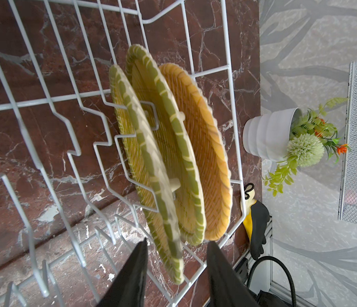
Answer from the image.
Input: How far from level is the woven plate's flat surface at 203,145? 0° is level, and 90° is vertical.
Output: 79°
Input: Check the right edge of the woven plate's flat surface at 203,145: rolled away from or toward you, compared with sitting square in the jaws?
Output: toward
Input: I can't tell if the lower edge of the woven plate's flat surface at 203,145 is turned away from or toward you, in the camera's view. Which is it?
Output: away
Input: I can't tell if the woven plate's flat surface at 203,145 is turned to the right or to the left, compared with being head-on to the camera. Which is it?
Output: left
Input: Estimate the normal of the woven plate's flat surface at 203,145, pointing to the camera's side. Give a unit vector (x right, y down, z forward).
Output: (-0.84, 0.25, -0.49)
